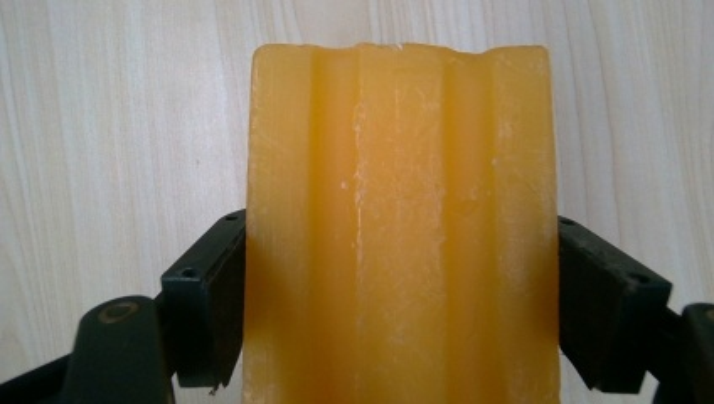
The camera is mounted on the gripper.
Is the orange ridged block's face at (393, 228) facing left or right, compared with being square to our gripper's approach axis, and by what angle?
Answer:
3 deg left
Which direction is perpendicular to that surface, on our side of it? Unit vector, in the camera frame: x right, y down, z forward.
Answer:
(-0.03, -0.06, -1.00)
